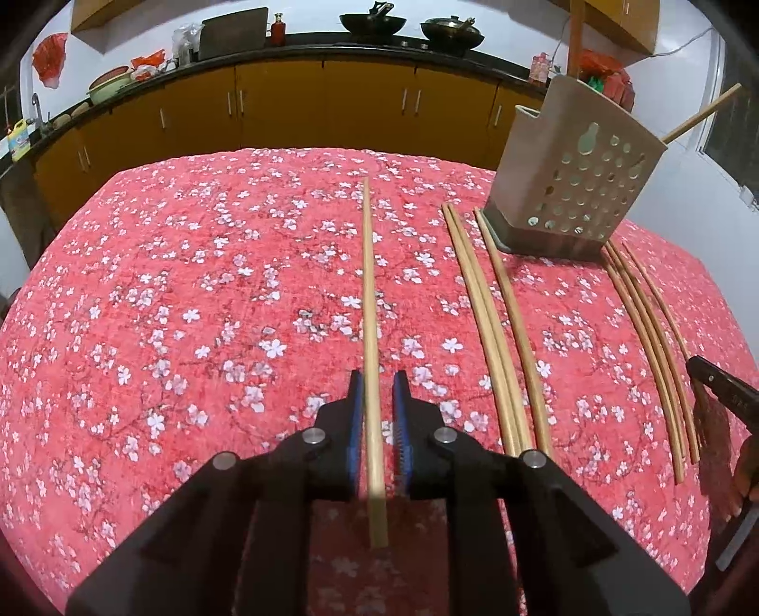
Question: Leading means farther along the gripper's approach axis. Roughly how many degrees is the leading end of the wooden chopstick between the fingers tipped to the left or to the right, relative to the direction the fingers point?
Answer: 3° to the left

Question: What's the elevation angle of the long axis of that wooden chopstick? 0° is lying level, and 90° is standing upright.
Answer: 2°

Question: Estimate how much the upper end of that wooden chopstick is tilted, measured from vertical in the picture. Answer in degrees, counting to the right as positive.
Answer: -2

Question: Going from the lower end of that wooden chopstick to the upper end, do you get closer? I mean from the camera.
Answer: no

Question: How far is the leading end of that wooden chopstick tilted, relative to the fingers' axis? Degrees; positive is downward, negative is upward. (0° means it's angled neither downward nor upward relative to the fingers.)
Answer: -34

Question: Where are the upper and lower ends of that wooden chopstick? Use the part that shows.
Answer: x=366, y=177 and x=379, y=547

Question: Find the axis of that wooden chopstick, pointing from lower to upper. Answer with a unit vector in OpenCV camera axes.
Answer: [-0.05, -0.76, 0.65]

